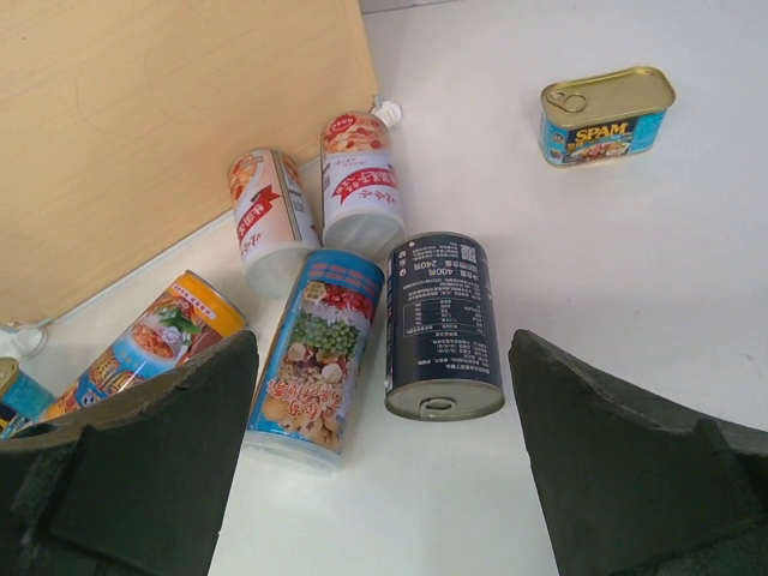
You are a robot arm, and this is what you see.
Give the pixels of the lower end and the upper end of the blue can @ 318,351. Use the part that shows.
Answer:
285,456 and 350,253
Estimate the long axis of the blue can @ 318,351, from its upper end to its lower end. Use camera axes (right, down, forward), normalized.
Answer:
(-0.23, 0.85, -0.48)
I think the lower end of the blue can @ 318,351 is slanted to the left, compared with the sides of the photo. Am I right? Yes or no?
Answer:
yes
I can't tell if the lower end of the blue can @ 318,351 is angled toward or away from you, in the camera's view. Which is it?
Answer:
toward
